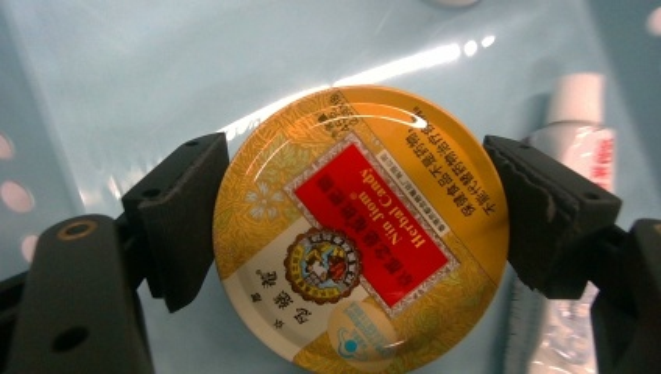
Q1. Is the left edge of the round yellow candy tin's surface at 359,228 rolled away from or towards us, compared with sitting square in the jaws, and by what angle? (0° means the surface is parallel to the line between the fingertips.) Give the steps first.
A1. Normal (right, down, forward): x=0.00, y=0.06, z=-1.00
Line between the fingertips: x=1.00, y=0.00, z=0.00
Result: 0°

